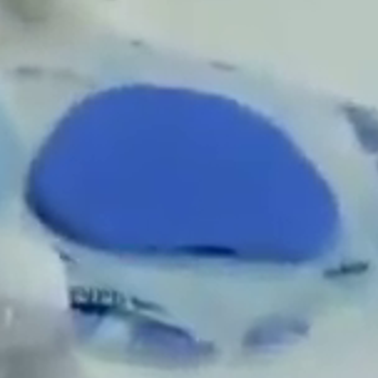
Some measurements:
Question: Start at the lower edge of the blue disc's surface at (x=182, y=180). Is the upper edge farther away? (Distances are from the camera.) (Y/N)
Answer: Y

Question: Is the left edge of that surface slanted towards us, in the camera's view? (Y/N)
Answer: Y

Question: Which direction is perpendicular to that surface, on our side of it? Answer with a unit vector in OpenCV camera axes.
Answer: x=0.26, y=-0.62, z=-0.74

